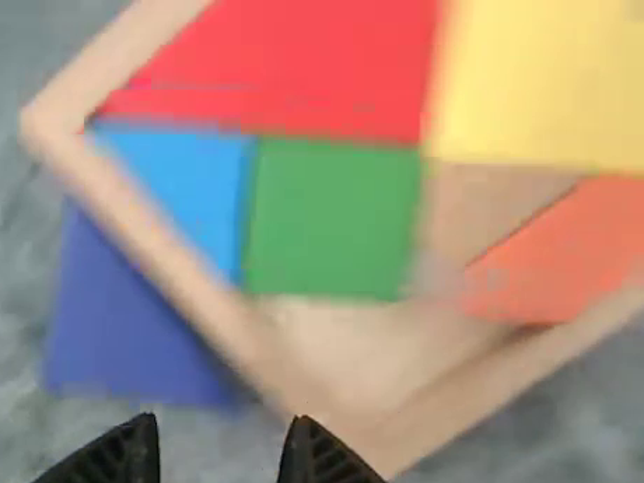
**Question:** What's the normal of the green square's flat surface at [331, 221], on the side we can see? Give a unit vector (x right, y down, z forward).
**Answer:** (0.23, 0.18, -0.95)

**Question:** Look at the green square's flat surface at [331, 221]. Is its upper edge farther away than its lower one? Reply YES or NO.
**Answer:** NO

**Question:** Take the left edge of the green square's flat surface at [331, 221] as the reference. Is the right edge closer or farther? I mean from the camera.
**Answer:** farther

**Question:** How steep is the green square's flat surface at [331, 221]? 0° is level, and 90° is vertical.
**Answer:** 1°

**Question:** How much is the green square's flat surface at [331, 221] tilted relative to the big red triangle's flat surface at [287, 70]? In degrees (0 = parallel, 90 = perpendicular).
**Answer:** 1°

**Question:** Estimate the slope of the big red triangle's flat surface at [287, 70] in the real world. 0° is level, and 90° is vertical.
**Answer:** 1°

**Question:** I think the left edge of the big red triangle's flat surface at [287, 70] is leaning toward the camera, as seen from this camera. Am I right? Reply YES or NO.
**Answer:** YES

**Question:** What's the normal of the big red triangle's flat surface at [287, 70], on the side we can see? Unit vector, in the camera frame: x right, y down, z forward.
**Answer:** (0.22, 0.17, -0.96)

